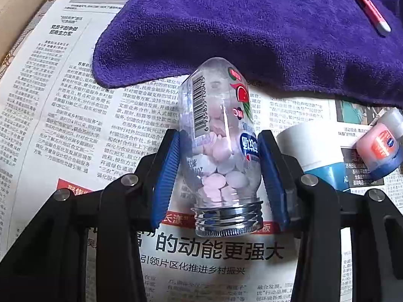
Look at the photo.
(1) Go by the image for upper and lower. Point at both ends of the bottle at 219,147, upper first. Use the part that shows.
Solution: 210,58 and 229,236
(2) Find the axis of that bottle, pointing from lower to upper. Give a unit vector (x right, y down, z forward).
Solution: x=-0.09, y=-0.99, z=0.06
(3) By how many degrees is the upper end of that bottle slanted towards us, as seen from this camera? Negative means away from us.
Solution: -4
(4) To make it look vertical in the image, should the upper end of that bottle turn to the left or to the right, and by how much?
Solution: turn it to the right by 6°
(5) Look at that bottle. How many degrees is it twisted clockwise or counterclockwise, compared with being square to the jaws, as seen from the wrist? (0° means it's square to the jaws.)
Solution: counterclockwise by 8°
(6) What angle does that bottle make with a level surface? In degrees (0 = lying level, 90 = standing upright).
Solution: 12°
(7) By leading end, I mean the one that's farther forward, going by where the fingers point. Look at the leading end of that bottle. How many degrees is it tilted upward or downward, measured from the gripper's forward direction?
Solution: upward by 54°
